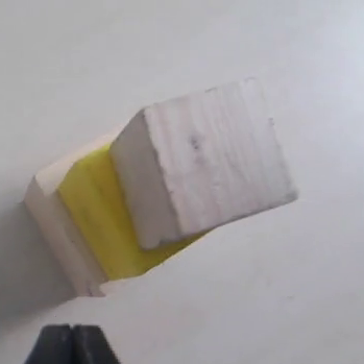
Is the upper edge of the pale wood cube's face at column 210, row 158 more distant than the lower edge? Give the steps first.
Normal (right, down, forward): [0.34, -0.21, -0.92]
Result: yes
